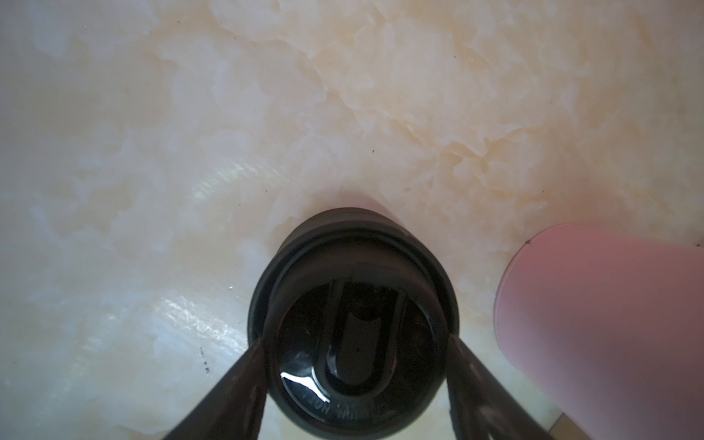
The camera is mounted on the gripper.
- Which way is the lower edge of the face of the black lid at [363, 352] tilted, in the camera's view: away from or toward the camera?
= away from the camera
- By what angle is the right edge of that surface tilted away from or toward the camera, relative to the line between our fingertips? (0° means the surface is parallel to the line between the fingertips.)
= away from the camera by 1°
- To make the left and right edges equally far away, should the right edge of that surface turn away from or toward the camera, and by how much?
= turn it toward the camera by 4°
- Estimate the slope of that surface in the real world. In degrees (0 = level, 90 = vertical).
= 9°
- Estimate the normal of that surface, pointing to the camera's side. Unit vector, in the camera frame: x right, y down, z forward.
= (0.01, 0.15, -0.99)
